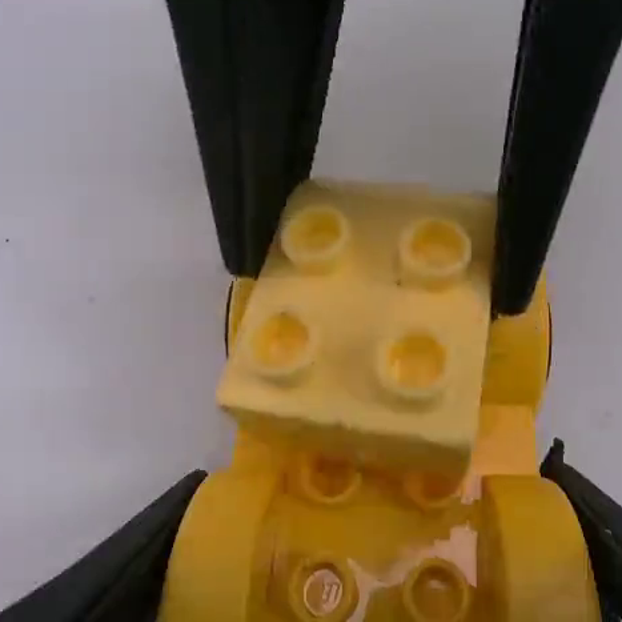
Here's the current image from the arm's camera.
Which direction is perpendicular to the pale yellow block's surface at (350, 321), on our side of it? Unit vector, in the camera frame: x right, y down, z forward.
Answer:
[-0.14, -0.40, -0.90]
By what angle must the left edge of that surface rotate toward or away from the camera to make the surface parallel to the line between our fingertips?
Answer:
turn it 1 deg toward the camera
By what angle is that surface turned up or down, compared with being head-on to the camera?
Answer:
23 deg up
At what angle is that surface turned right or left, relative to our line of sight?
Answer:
5 deg left
